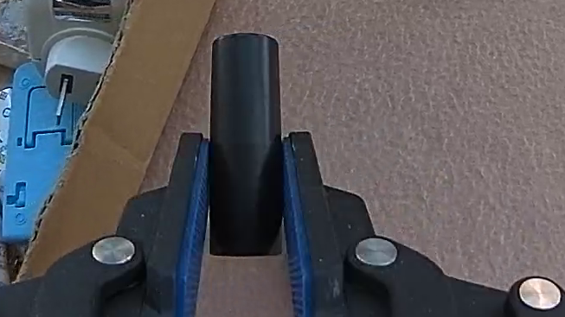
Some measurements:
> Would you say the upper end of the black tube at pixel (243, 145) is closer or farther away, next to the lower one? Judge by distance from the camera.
Farther away
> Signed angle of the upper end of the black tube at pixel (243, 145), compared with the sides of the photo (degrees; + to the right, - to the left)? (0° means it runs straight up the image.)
-1
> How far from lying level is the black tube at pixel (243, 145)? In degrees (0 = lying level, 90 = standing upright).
8 deg
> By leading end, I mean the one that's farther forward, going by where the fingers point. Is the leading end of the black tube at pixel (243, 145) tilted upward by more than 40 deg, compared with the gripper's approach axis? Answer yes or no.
Yes
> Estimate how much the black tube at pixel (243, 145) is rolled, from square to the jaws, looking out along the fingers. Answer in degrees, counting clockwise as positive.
-2
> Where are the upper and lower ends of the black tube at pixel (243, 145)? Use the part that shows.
(240, 33) and (246, 256)
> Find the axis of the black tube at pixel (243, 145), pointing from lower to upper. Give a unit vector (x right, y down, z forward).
[-0.04, -0.99, 0.12]
